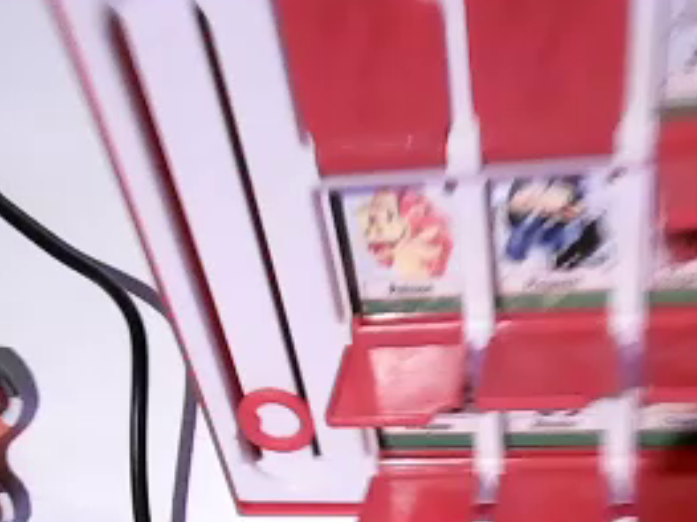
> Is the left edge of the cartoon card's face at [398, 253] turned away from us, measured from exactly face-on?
yes
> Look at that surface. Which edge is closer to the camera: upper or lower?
upper
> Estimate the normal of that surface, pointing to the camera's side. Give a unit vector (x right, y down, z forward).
x=-0.23, y=0.52, z=-0.82
